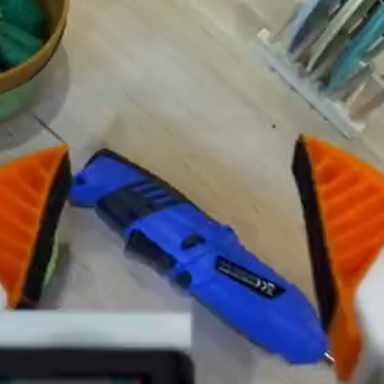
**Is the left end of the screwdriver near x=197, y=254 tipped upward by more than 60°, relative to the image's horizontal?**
No.

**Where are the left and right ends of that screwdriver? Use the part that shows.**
x=86, y=162 and x=321, y=358

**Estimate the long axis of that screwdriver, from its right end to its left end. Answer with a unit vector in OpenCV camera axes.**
x=-0.78, y=-0.63, z=0.00

